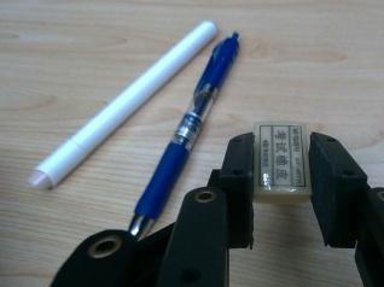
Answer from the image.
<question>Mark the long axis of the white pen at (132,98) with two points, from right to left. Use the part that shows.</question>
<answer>(213,23) and (37,187)</answer>
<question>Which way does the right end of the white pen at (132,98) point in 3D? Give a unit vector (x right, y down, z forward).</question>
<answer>[0.63, -0.74, 0.23]</answer>
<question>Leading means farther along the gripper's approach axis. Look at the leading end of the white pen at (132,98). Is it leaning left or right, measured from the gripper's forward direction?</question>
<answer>Right</answer>
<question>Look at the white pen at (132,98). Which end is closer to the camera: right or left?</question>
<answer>Left</answer>
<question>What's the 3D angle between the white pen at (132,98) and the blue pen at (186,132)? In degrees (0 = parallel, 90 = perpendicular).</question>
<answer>19 deg</answer>
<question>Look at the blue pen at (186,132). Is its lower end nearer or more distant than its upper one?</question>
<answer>Nearer</answer>
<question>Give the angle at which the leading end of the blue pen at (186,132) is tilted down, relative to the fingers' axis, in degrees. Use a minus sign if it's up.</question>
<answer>-43</answer>
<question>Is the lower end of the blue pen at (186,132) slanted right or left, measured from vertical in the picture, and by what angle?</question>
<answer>Left by 26 deg</answer>
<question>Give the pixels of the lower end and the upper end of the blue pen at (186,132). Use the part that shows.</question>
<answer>(136,237) and (234,32)</answer>
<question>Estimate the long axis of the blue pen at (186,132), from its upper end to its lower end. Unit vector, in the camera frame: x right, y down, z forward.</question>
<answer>[-0.37, 0.84, -0.40]</answer>
